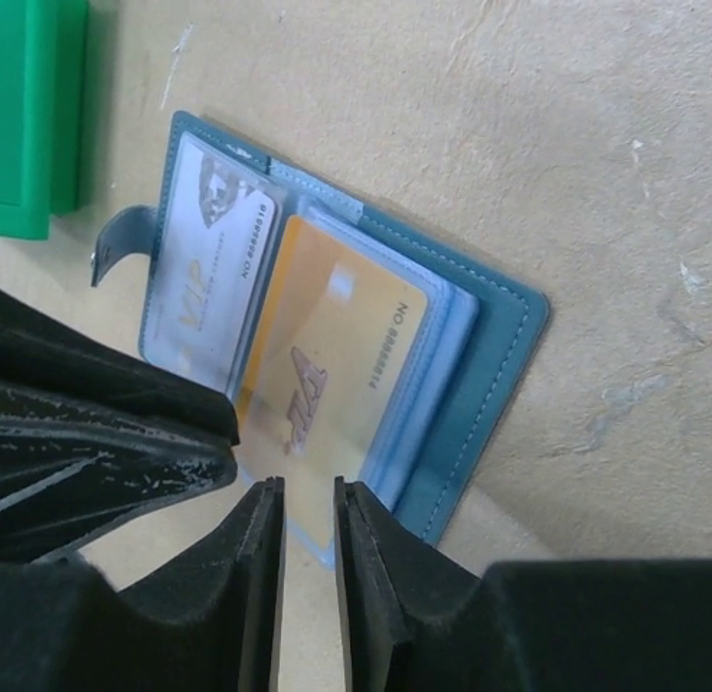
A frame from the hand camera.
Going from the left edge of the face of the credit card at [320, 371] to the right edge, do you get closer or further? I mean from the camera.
closer

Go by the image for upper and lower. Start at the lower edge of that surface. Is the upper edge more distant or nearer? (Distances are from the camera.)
nearer

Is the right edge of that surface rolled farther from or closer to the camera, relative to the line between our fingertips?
closer

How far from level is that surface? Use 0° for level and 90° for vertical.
1°

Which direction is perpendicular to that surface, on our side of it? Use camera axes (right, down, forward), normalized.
[-0.70, 0.08, -0.71]

